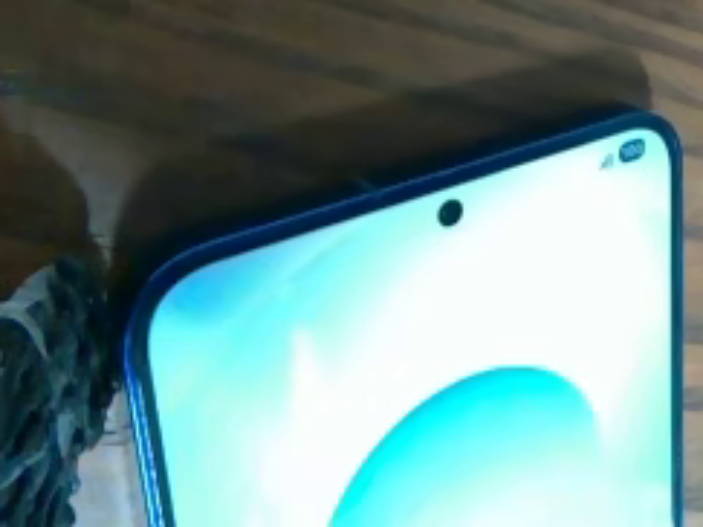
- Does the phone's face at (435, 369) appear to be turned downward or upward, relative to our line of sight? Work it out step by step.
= Normal (right, down, forward): [0.44, 0.35, -0.83]
Result: down
